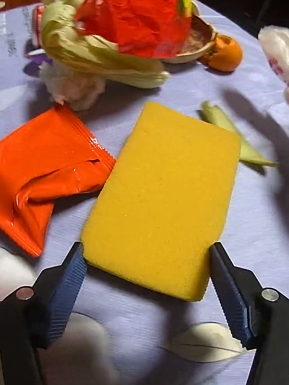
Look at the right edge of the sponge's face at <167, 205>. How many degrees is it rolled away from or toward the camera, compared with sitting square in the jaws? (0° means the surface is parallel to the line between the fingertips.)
away by 4 degrees
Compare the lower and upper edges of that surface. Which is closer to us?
lower
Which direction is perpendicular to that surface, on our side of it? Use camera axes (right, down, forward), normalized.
x=0.07, y=-0.39, z=-0.92
